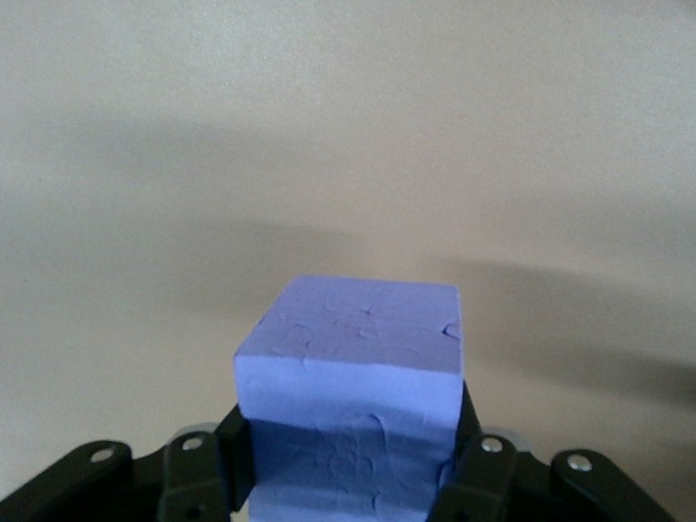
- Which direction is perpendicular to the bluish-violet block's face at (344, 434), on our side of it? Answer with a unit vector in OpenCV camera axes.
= x=-0.20, y=0.26, z=-0.94
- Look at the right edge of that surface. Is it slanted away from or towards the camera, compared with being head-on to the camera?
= towards the camera
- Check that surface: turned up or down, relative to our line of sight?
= down
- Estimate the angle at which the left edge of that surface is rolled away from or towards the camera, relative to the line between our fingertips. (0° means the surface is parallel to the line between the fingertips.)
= 7° away from the camera
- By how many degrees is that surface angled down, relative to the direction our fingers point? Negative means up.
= 7
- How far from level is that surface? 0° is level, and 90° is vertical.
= 3°
